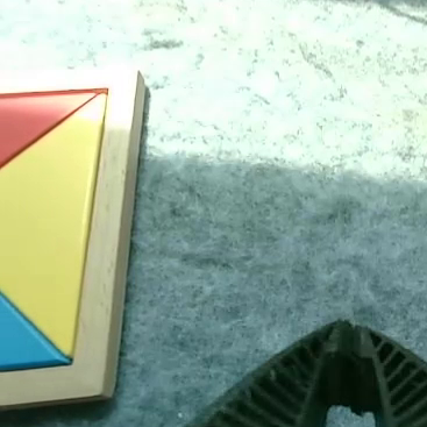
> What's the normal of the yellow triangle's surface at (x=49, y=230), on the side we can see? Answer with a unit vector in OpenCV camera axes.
x=-0.22, y=-0.46, z=-0.86
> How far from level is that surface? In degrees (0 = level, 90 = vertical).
1 deg.
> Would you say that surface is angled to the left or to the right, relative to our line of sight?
Left.
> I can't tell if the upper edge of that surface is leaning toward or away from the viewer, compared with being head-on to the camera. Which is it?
Away.
